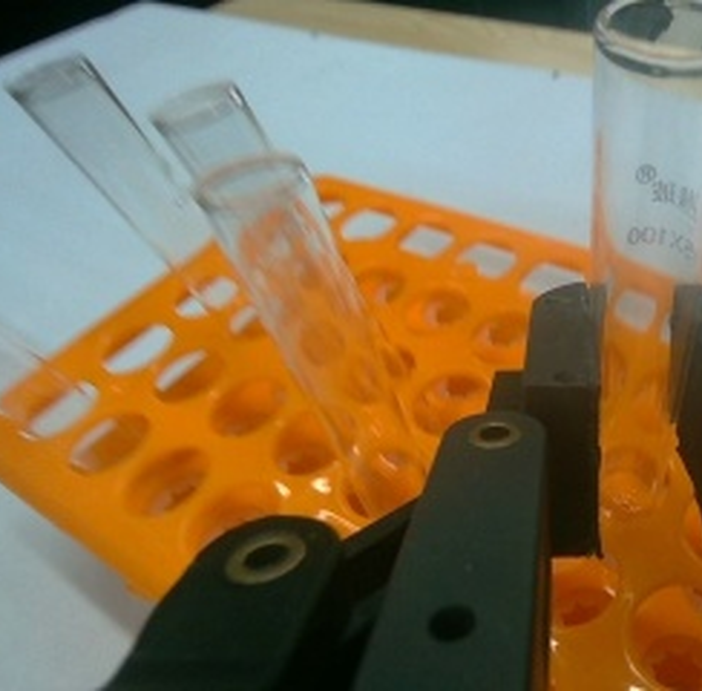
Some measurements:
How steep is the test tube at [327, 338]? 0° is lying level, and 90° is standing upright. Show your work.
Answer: Ends: upper [242, 159]; lower [405, 500]
Axis, lower to upper (right, down, forward): [-0.28, -0.68, -0.68]
Up: [-0.33, -0.67, -0.66]
Result: 87°
